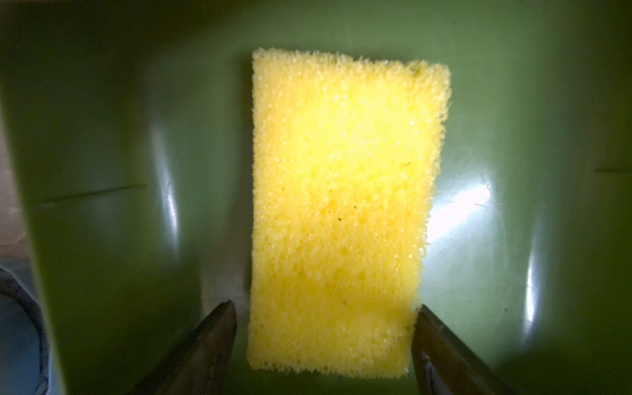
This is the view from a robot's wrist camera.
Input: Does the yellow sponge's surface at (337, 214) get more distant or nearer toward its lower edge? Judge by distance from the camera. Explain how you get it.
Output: Normal (right, down, forward): [-0.03, 0.10, -0.99]
Result: more distant
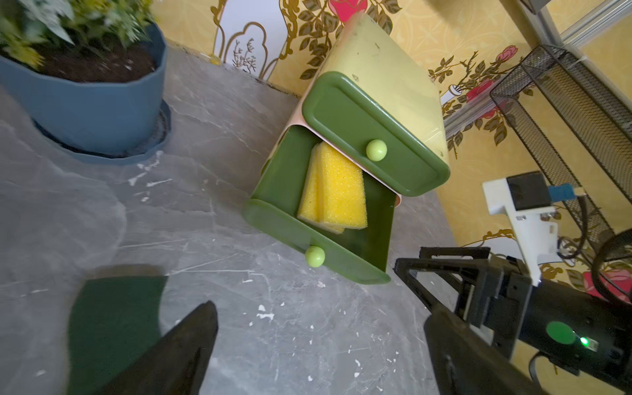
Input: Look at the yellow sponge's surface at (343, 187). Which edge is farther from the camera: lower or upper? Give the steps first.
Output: Normal (right, down, forward): [0.46, -0.35, -0.81]
Result: upper
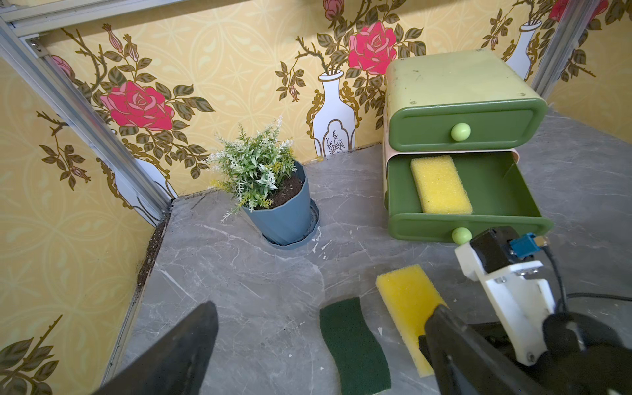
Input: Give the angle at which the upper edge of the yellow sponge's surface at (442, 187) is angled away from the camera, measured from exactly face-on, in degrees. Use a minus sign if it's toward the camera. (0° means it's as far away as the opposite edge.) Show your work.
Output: Normal (right, down, forward): [-0.20, -0.67, -0.71]
Result: 45
